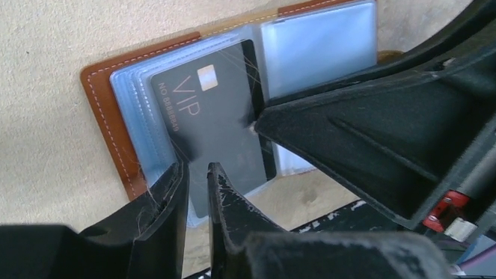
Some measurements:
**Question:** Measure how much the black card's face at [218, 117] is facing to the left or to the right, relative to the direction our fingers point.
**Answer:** 27° right

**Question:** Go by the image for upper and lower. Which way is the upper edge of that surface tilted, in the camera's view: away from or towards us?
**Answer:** towards

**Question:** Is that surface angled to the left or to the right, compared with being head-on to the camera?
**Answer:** right

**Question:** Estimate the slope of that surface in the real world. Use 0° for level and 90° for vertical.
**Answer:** 0°

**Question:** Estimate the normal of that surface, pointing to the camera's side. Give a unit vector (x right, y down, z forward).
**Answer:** [0.50, 0.38, -0.78]

